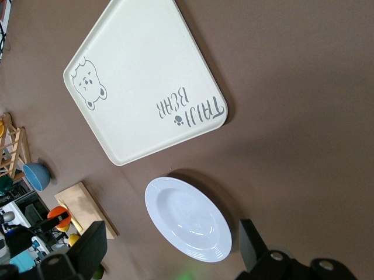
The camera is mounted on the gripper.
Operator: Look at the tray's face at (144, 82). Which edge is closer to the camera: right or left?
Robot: right
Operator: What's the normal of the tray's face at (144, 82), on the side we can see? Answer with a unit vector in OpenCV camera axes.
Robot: (-0.55, 0.41, -0.72)
